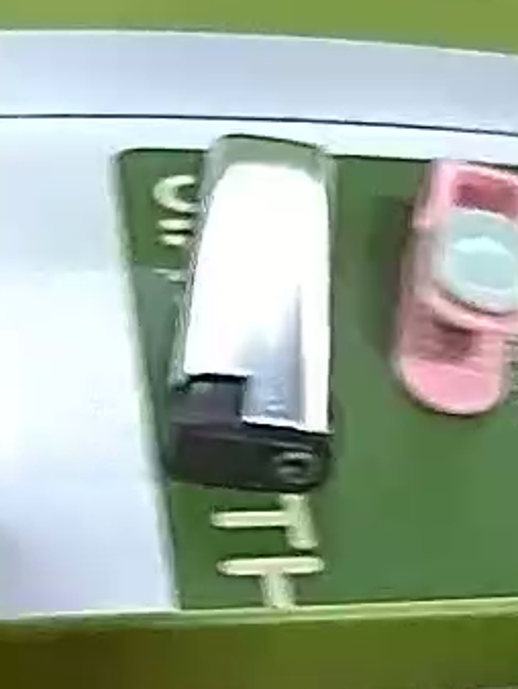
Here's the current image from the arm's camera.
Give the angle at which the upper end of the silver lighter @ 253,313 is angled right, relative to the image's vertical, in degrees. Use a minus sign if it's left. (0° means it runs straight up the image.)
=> 6
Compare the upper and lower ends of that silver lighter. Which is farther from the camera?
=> The upper end
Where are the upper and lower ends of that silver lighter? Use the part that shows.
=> 271,137 and 236,489
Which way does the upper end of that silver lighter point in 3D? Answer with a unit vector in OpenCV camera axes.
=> (0.06, -0.66, 0.75)
